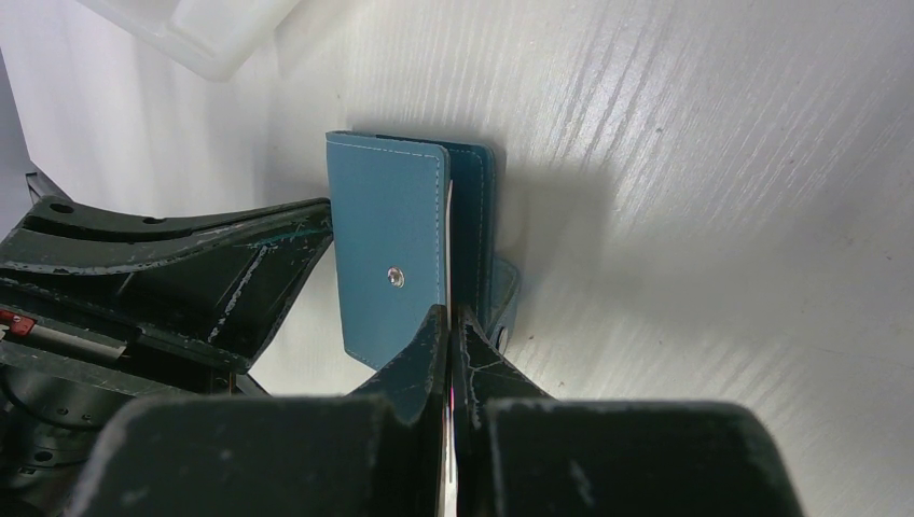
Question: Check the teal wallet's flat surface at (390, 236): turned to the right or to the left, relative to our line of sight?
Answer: Left.

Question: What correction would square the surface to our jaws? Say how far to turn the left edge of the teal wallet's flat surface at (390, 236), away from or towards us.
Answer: Turn it 40 degrees towards us.

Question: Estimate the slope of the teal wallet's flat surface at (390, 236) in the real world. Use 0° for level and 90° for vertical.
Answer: 3 degrees.

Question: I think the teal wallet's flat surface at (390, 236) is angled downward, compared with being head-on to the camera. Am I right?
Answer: Yes.

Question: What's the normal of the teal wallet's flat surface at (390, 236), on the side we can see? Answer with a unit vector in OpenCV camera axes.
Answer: x=-0.64, y=0.28, z=-0.72

